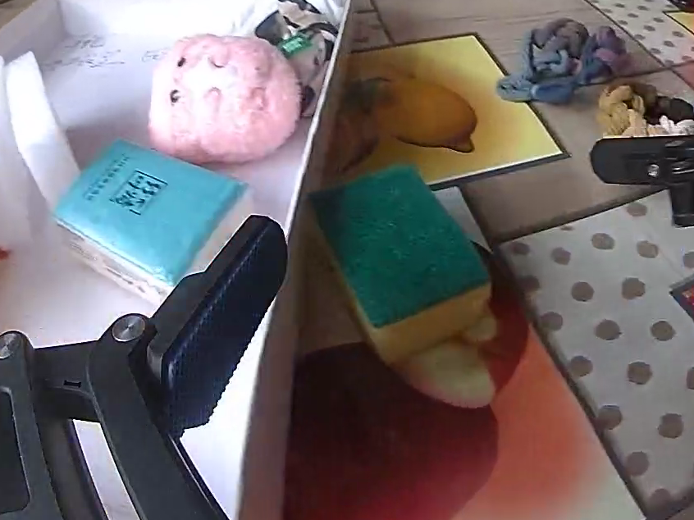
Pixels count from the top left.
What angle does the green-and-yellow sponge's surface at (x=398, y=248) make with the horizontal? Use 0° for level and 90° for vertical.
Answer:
1°
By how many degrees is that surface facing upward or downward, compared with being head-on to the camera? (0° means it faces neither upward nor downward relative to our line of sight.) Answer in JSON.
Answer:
{"direction": "up", "degrees": 36}
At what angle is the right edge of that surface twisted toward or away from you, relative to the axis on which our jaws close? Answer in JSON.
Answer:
{"direction": "away", "degrees": 4}
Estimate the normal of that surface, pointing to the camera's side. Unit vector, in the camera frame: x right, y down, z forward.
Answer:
(-0.12, -0.57, -0.81)
